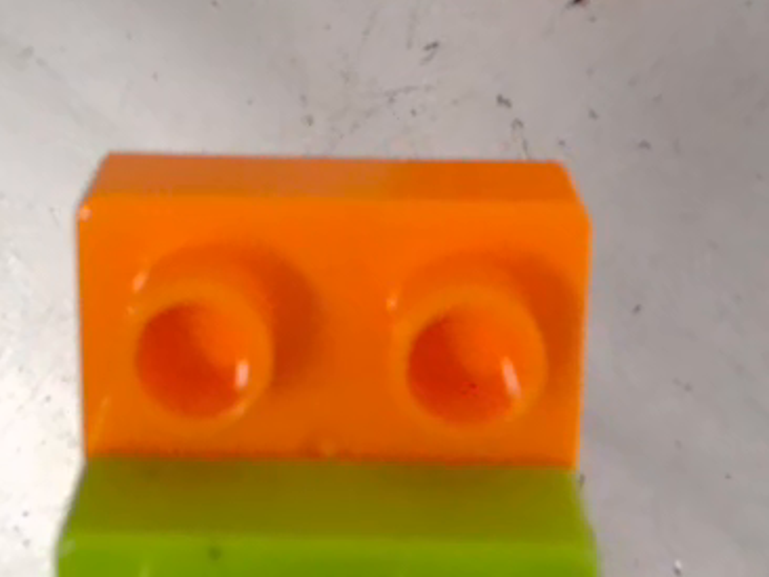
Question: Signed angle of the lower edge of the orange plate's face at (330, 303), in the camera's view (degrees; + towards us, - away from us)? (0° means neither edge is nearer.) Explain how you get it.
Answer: Normal (right, down, forward): [0.02, 0.14, -0.99]
Result: -9

